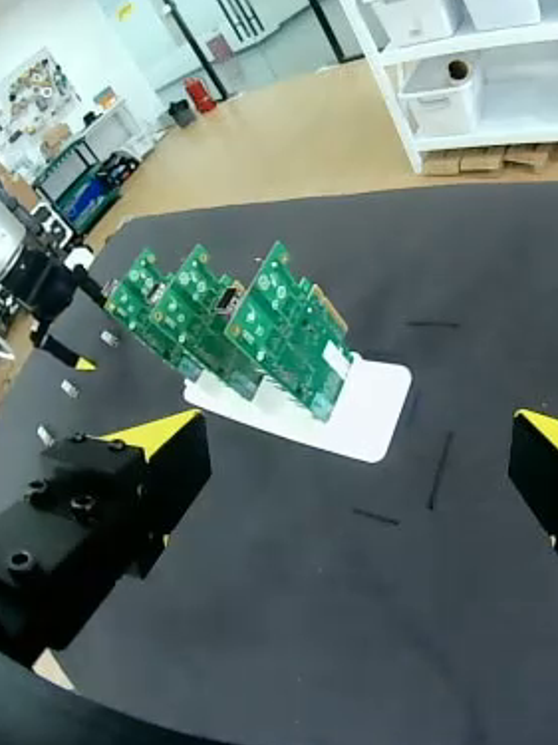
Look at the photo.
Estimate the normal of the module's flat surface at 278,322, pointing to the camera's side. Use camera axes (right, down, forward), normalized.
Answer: x=0.75, y=0.17, z=-0.64
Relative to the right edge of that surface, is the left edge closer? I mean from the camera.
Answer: yes
